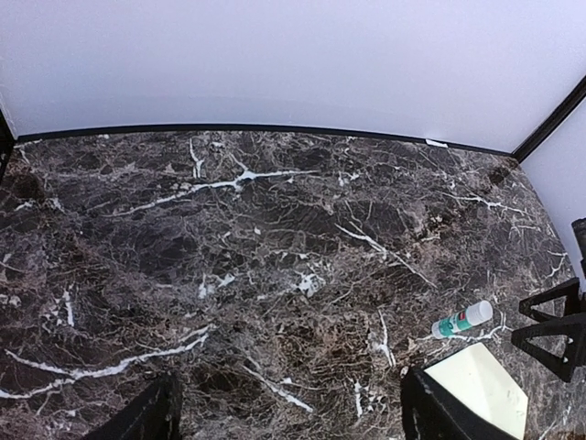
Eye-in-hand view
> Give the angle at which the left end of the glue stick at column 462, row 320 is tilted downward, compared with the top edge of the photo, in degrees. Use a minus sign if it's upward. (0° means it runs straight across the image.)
23
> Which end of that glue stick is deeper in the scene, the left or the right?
left
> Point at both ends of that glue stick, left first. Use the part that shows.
column 432, row 333 and column 491, row 307
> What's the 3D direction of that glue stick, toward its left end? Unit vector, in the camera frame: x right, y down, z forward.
(-0.31, 0.52, 0.80)
